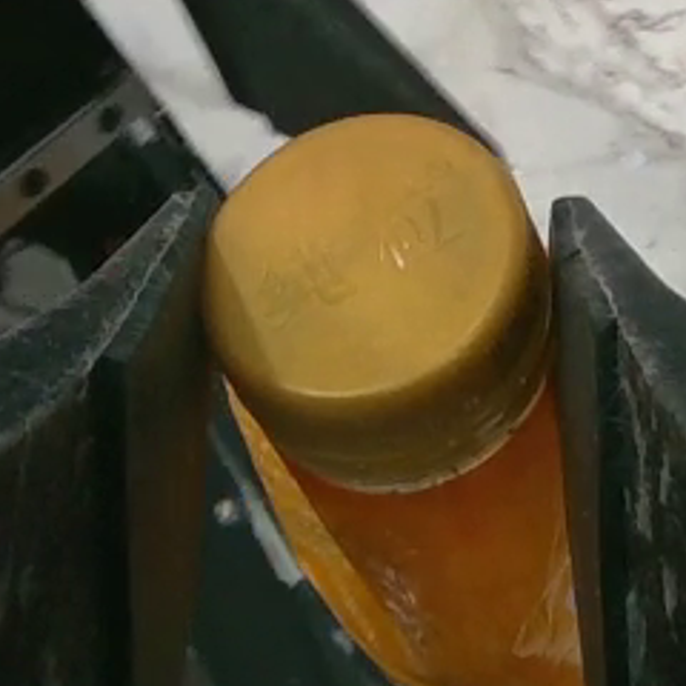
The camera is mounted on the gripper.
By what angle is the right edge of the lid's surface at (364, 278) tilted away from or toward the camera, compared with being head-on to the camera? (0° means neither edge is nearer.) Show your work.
Normal (right, down, forward): [-0.23, -0.43, -0.87]
Result: 14 degrees toward
